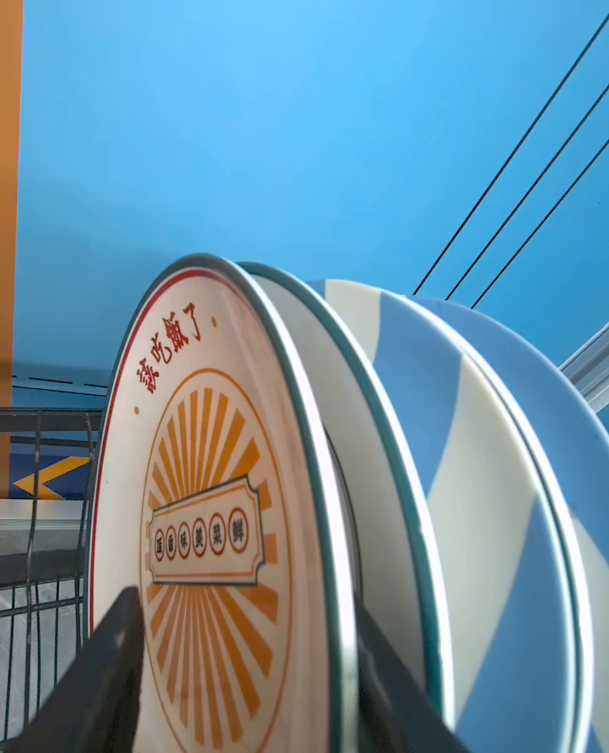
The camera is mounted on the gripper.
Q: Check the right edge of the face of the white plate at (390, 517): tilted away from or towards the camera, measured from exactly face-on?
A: Towards
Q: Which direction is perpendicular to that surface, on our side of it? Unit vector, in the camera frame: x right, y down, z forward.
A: (-0.67, -0.15, -0.73)
